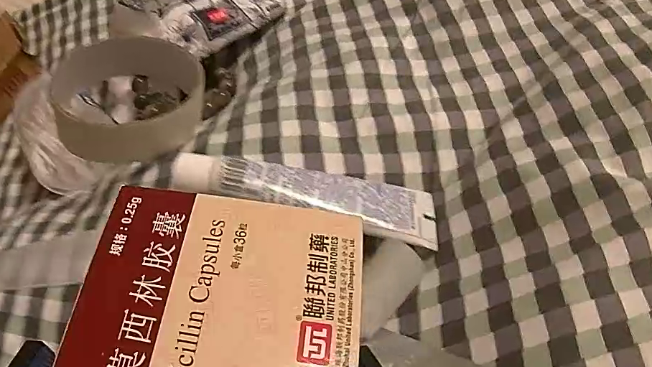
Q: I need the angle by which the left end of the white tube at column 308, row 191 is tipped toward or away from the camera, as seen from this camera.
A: 7° toward the camera.
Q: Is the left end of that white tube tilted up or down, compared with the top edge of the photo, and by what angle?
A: 12° up.
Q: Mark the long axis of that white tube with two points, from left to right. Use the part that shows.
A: column 173, row 163 and column 442, row 222
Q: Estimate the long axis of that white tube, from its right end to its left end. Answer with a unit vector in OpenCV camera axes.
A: (-0.97, -0.21, -0.15)
